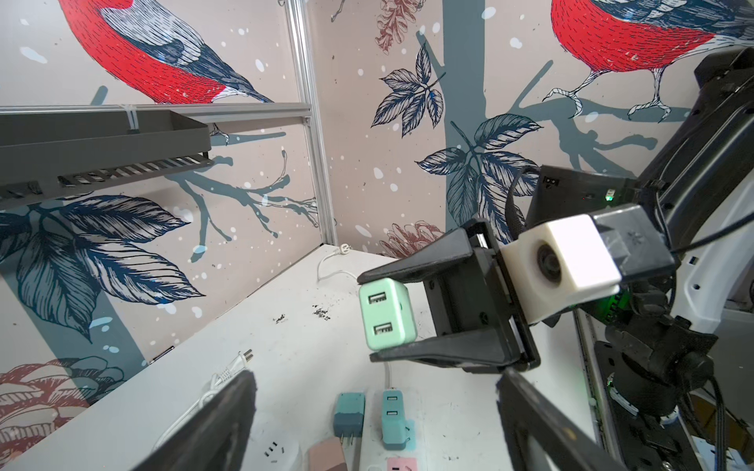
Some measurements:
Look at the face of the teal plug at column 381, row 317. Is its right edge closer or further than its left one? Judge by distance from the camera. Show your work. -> Normal (right, down, forward): [-0.33, -0.26, -0.91]
Result: Closer.
